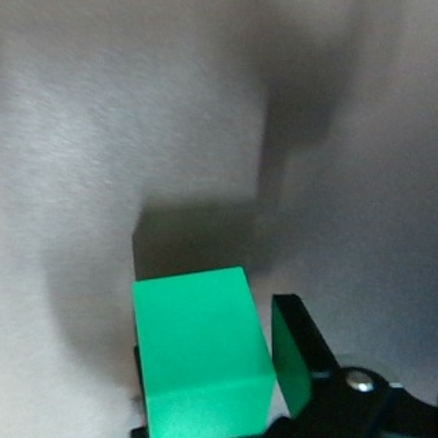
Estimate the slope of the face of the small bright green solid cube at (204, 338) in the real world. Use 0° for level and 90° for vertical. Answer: 85 degrees
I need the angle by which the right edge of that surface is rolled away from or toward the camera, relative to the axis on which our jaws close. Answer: toward by 2 degrees
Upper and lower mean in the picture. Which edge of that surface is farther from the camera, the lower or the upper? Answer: upper
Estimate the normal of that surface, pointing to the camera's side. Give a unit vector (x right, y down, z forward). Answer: [0.05, -0.68, -0.73]
